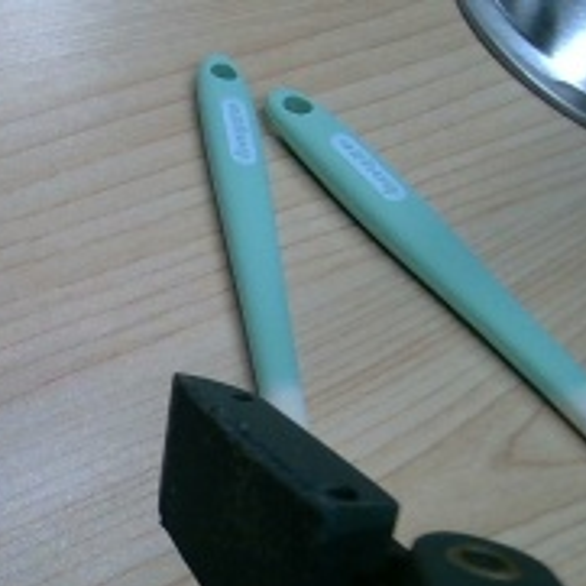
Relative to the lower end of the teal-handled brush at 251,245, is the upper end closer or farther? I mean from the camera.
farther
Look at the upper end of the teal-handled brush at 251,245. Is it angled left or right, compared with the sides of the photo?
left
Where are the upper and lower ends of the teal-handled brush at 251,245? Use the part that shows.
216,55 and 284,428
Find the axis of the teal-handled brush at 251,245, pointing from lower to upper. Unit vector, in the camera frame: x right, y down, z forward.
[-0.18, -0.85, 0.50]
